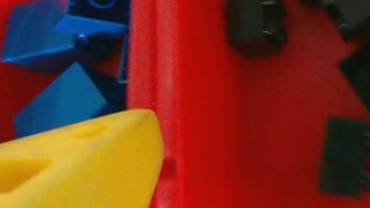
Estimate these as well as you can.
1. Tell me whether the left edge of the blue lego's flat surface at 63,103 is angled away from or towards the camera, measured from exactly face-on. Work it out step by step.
Normal (right, down, forward): x=-0.45, y=-0.19, z=-0.87
Result: Away.
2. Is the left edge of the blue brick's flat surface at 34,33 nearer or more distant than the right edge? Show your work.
Normal (right, down, forward): x=-0.44, y=-0.14, z=-0.89
Result: More distant.
